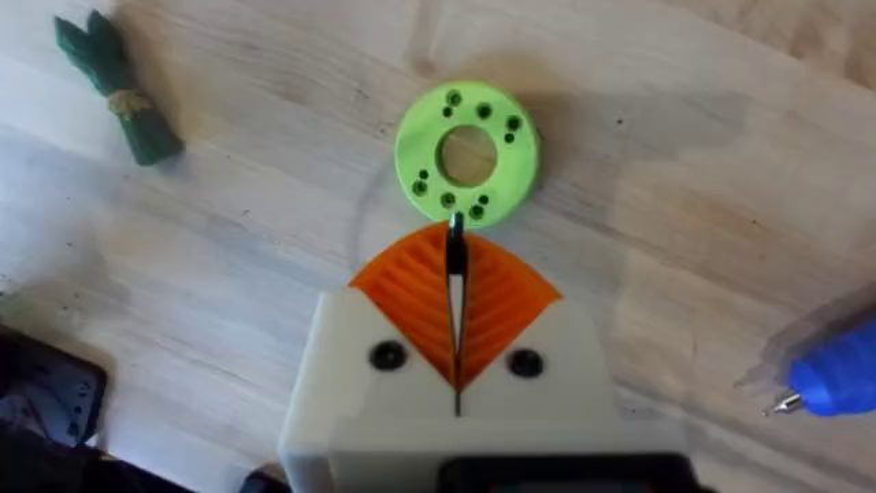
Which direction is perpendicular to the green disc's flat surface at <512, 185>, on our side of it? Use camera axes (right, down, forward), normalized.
(-0.12, 0.23, -0.97)
